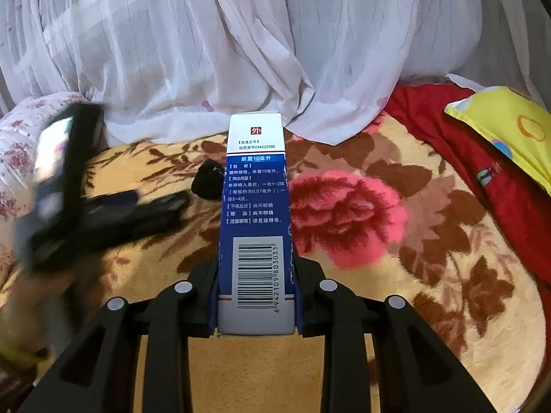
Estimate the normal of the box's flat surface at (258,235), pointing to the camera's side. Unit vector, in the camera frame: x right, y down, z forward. [-0.01, -0.42, -0.91]
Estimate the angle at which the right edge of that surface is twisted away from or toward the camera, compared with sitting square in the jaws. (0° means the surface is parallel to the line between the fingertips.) 5° toward.
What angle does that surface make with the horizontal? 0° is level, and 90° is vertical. 20°.
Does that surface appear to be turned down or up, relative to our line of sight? Up.
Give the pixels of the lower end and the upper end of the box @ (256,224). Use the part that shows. (258,335) and (253,112)
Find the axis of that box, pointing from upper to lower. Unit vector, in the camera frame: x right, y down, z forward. [0.06, 0.91, -0.42]
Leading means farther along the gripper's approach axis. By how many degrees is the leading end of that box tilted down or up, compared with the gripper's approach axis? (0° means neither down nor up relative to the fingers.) 46° up.
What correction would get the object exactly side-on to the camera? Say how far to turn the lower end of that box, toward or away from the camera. Turn it 27° away from the camera.
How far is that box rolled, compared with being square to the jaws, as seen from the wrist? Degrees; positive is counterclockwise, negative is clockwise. 2
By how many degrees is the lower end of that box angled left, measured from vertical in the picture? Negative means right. -1
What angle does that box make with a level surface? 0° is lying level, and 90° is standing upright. 19°.
